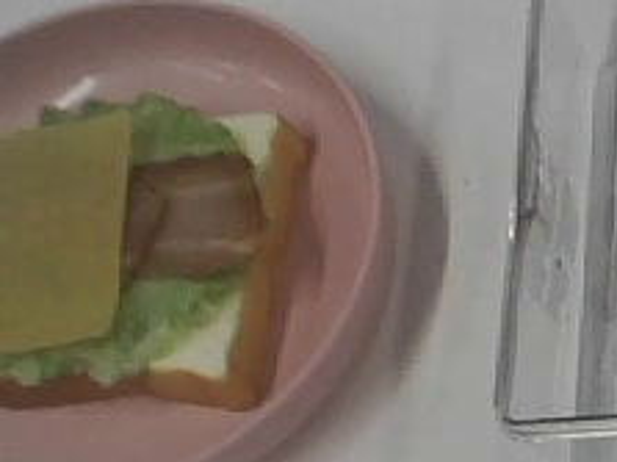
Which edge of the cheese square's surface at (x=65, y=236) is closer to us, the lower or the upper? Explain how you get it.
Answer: Normal (right, down, forward): x=-0.43, y=-0.55, z=-0.71
Result: The lower edge
